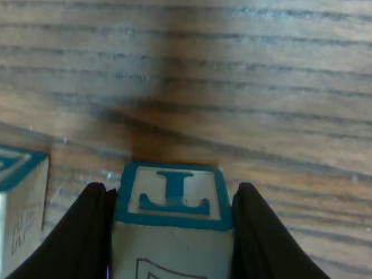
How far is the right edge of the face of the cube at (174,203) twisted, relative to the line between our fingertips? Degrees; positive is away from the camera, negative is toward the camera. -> 2
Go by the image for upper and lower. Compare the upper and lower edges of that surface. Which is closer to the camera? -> the lower edge
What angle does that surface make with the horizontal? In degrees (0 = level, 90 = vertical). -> 84°
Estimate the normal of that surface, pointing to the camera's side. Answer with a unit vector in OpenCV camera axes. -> [0.07, -0.91, -0.41]
